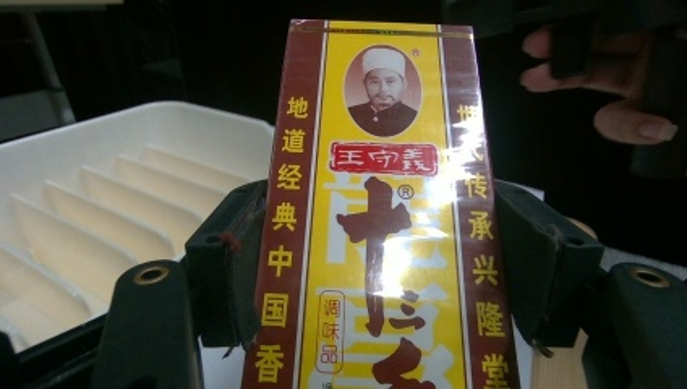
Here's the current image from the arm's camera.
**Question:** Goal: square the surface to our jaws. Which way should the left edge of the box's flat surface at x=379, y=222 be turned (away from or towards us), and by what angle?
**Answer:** Turn it away from us by 1 degree.

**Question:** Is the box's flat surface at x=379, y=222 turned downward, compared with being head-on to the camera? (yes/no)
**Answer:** No.

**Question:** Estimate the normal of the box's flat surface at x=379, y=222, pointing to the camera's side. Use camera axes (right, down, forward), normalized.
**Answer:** [0.01, -0.39, -0.92]

